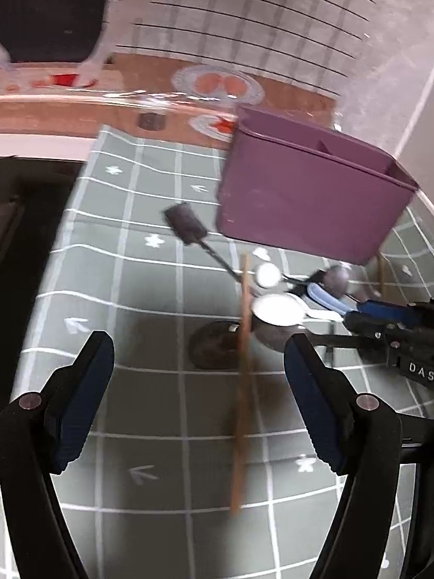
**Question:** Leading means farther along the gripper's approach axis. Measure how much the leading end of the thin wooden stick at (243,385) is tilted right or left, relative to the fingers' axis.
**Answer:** right by 7°

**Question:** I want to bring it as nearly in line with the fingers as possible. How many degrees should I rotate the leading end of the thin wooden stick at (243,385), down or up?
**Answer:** turn it down by 29°

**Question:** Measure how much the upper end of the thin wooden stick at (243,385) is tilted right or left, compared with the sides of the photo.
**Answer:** right by 2°

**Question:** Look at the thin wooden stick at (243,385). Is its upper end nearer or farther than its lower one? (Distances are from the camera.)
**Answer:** farther

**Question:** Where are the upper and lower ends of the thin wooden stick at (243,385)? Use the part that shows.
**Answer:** (245,253) and (235,514)

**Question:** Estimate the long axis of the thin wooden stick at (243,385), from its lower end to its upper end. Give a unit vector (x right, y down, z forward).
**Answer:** (0.06, -0.77, 0.63)

